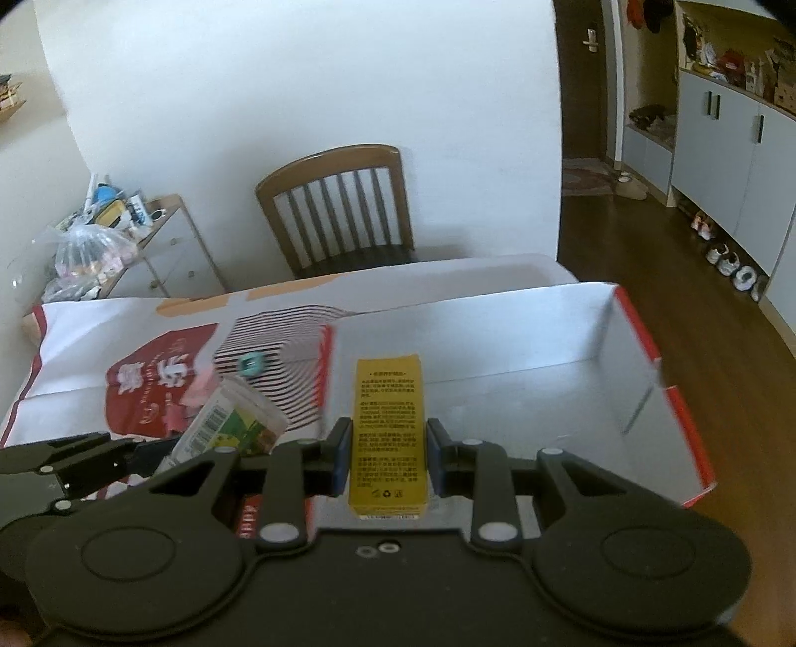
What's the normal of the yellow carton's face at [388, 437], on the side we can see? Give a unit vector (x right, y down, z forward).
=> [-0.06, -0.65, -0.76]
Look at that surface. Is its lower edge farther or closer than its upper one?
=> Closer
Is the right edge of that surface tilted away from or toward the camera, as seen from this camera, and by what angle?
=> 5° toward
